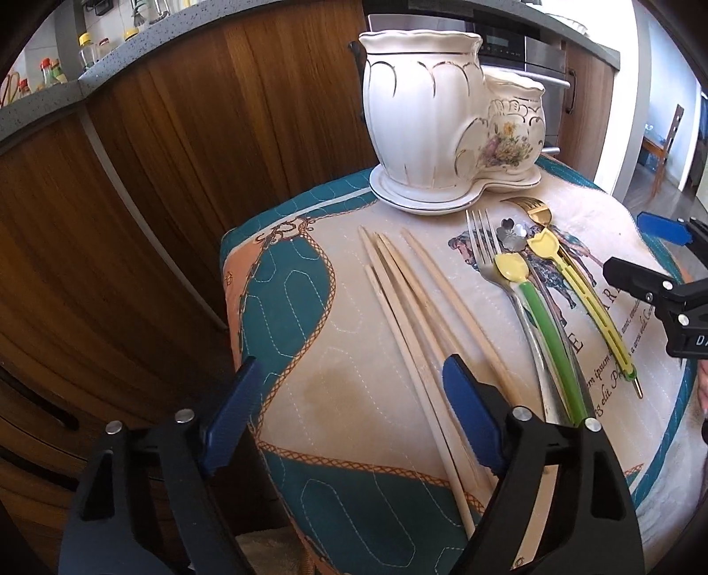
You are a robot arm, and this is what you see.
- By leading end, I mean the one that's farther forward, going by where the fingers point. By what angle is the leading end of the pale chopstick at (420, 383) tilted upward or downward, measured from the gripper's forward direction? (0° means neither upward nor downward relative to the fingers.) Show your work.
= Ends: upper (359, 228); lower (471, 536)
Axis, lower to upper (right, down, forward): x=-0.23, y=-0.73, z=0.64
Fingers: x=-0.02, y=-0.25, z=0.97
Result: 34° up
